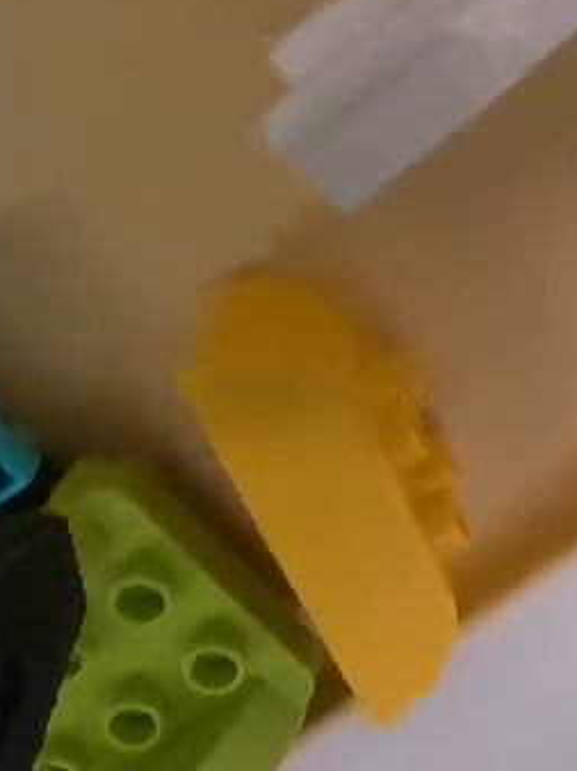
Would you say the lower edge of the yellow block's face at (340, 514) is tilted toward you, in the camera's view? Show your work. Normal (right, down, forward): [-0.12, 0.42, -0.90]
Result: No.
